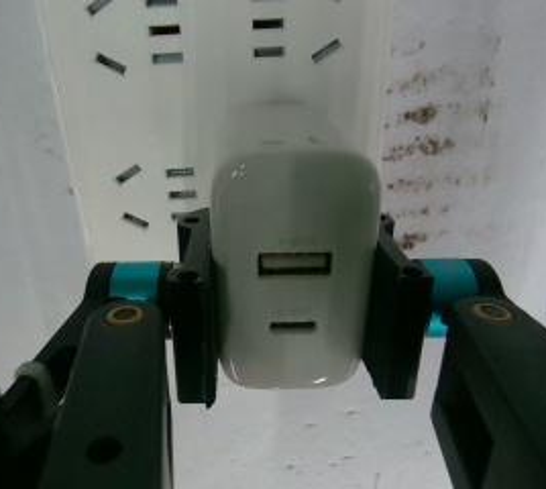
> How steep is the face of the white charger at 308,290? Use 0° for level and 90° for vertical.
4°
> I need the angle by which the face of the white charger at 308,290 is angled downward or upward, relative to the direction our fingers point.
down by 3°
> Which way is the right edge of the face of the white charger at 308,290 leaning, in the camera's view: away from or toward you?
away
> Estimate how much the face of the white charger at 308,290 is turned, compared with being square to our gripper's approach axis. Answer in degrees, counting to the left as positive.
0
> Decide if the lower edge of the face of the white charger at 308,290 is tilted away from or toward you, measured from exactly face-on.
away
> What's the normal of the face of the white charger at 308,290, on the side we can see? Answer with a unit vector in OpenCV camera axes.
[0.08, 0.36, -0.93]
